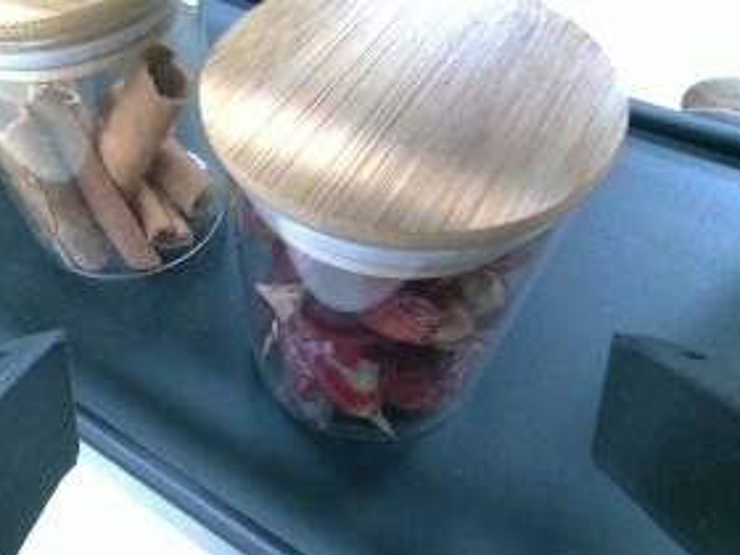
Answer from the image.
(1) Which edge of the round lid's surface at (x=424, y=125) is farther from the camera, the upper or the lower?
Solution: Upper.
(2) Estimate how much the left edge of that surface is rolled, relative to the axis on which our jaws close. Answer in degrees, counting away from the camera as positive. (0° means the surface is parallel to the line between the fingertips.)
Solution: 2
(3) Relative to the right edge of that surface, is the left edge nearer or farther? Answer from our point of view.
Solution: Nearer.
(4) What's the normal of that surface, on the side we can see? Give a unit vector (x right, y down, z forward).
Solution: (0.09, -0.57, -0.82)
